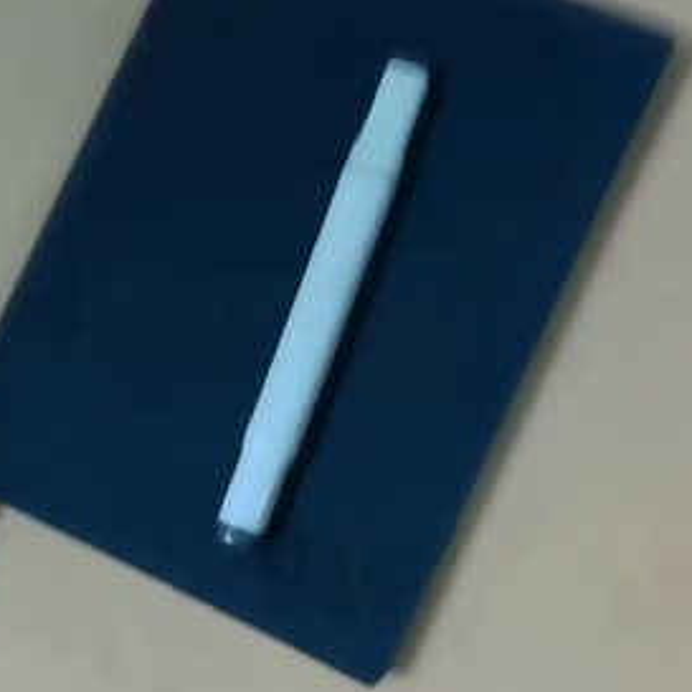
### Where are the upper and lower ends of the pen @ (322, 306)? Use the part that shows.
(413, 63) and (233, 546)

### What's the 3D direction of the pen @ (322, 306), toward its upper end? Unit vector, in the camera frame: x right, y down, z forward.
(0.34, -0.93, 0.13)

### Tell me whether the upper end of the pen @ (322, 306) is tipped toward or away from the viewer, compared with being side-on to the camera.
Away from the viewer

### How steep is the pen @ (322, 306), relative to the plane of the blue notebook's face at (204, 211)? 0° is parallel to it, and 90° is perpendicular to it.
0°

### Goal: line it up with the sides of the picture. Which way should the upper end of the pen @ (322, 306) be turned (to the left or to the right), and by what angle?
Turn it 20° to the left

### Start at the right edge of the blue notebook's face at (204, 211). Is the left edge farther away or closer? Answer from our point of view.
Farther away

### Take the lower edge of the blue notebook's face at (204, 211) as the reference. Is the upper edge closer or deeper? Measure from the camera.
Deeper

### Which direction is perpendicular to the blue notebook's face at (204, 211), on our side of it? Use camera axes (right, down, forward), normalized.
(-0.11, -0.18, -0.98)

